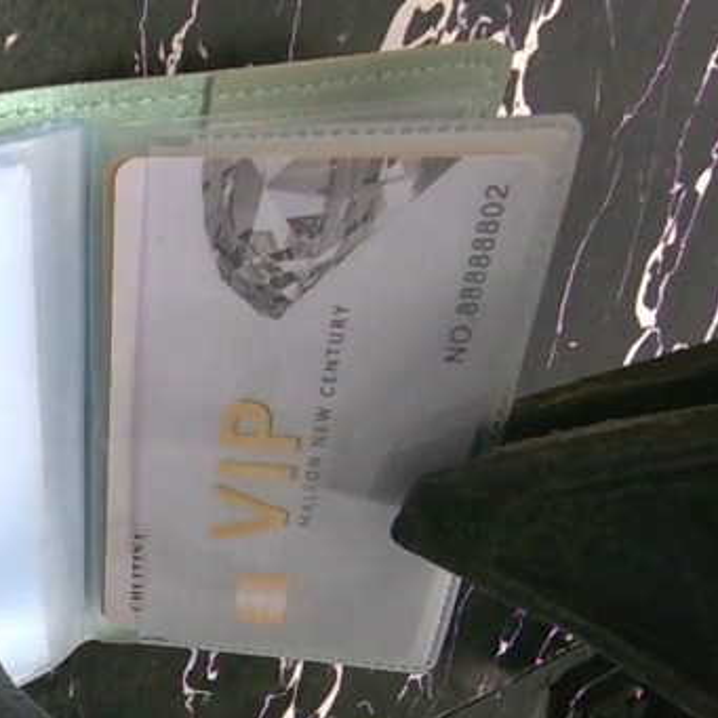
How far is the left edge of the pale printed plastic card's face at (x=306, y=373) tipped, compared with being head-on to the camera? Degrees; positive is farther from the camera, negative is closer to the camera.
7
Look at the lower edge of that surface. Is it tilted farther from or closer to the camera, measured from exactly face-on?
Farther
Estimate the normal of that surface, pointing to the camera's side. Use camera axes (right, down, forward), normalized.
(-0.07, 0.43, -0.90)
